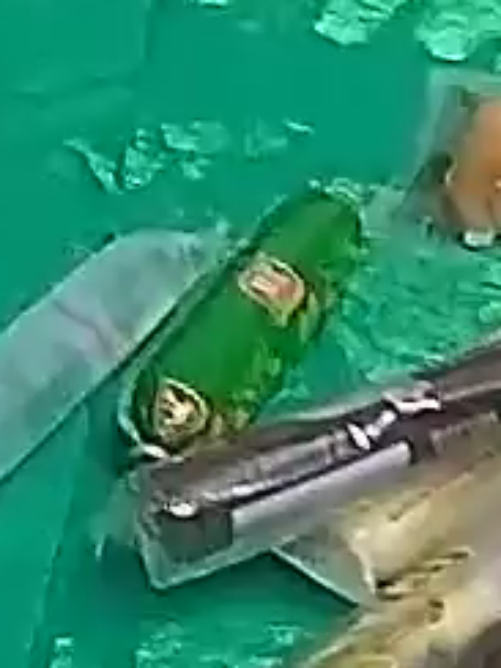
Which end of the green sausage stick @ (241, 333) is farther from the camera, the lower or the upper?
Upper
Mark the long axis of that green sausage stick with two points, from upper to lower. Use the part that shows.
(360, 196) and (122, 470)
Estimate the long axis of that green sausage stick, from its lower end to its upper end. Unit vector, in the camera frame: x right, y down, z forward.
[0.45, -0.52, 0.72]
